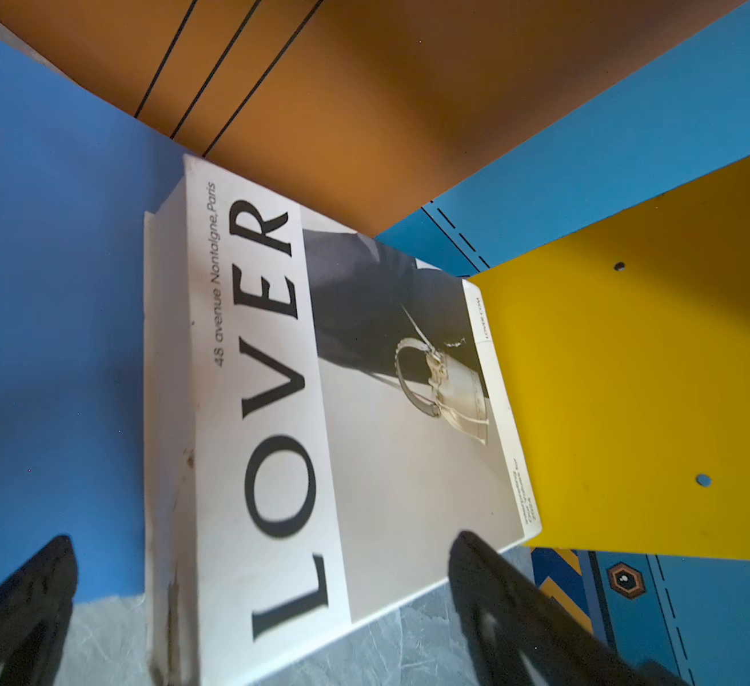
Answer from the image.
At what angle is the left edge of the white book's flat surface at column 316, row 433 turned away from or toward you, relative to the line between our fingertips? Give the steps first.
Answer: Normal (right, down, forward): x=0.78, y=-0.29, z=-0.55
Line between the fingertips: x=0.96, y=-0.01, z=0.29
Result: 37 degrees toward.
